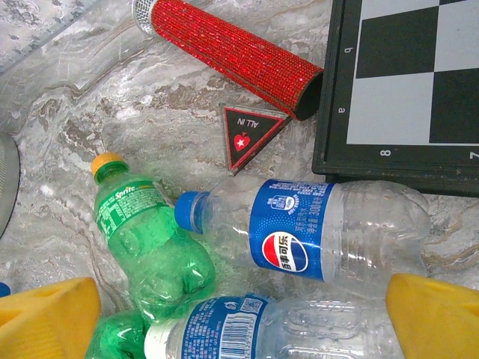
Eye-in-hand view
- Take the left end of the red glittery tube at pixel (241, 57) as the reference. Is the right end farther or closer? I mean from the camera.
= Closer
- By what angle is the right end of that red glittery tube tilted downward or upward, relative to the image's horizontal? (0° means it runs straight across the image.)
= 30° downward
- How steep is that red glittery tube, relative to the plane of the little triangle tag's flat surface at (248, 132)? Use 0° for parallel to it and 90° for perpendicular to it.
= 1°
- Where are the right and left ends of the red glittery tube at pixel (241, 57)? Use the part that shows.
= (321, 103) and (153, 6)
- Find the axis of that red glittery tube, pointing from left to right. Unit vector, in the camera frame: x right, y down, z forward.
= (0.66, 0.58, -0.47)
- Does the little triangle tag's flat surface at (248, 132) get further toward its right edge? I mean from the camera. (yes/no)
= No
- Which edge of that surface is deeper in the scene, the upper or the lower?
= The upper edge
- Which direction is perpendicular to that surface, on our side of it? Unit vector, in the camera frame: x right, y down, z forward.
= (-0.48, -0.19, -0.86)
